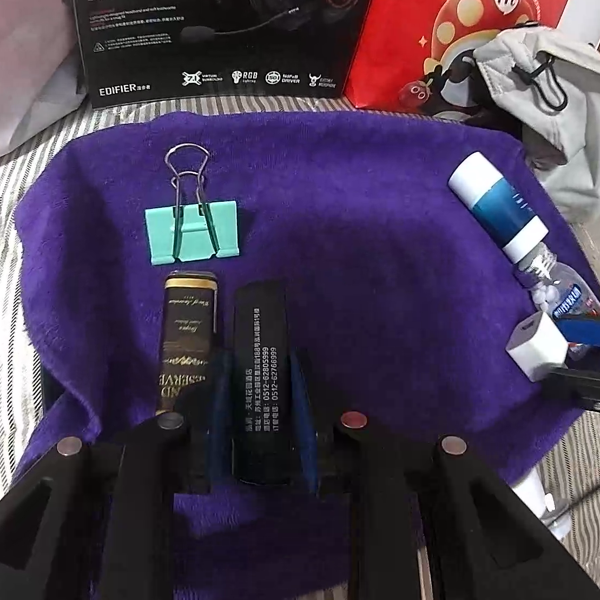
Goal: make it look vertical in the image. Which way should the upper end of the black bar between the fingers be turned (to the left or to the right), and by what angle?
0 deg.

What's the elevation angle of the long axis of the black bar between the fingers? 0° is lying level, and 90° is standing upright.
1 deg.

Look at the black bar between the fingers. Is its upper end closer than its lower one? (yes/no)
No.

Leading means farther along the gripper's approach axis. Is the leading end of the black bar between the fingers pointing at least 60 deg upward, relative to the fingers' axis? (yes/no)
No.

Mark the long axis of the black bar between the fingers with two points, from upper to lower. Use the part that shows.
<261, 281> and <262, 486>

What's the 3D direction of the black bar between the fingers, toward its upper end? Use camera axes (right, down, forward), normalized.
(-0.06, -0.90, 0.43)

